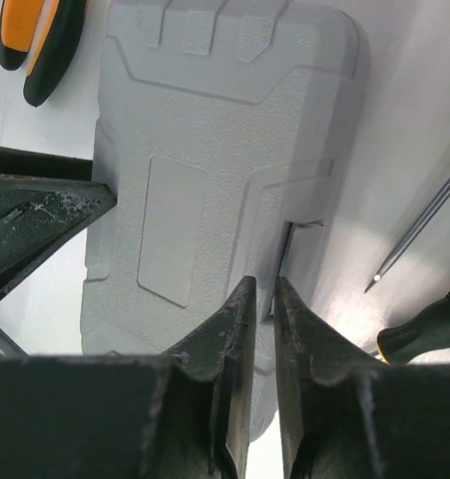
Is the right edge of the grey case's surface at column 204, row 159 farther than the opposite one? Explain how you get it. Normal (right, down, forward): [-0.55, 0.17, -0.82]
Result: no
